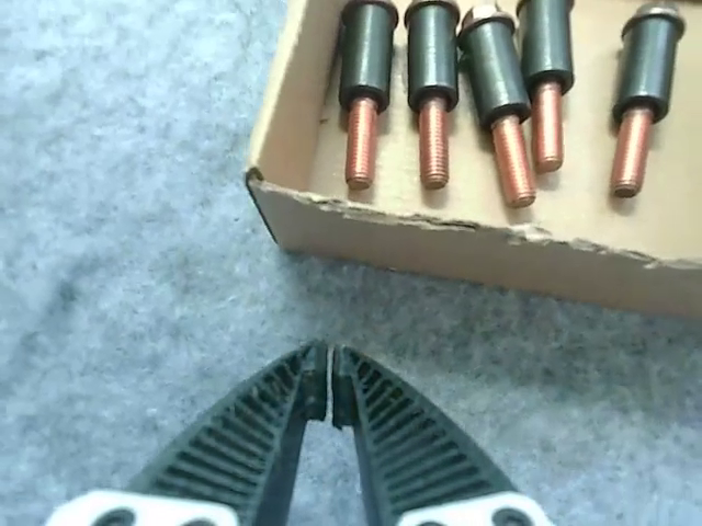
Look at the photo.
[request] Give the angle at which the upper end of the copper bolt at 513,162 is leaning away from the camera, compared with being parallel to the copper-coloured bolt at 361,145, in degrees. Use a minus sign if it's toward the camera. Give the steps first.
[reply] Ends: upper 504,117; lower 523,207
Axis, lower to upper (right, down, forward): [-0.10, -0.95, 0.29]
Other ends: upper 363,97; lower 359,190
Other axis, lower to upper: [0.04, -0.97, 0.24]
Result: 0
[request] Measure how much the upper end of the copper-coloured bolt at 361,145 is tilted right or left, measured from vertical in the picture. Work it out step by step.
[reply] Ends: upper 363,97; lower 359,190
Result: right by 2 deg
